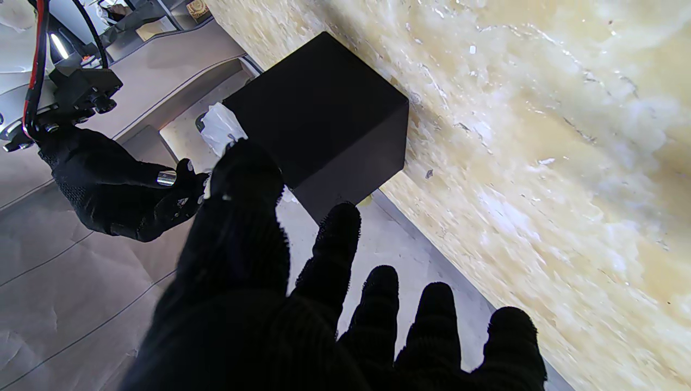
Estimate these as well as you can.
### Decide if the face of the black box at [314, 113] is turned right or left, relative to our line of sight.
Left

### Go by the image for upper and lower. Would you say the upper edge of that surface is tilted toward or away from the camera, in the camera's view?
Away

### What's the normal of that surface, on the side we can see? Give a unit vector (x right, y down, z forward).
(-0.13, -0.38, -0.92)

